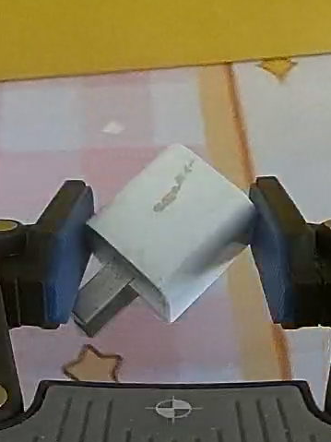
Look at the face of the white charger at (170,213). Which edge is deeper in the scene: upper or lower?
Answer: Upper.
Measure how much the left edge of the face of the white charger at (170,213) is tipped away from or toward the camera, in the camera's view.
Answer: 3° away.
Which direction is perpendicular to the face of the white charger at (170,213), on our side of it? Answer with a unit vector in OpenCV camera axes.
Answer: [-0.05, -0.41, -0.91]
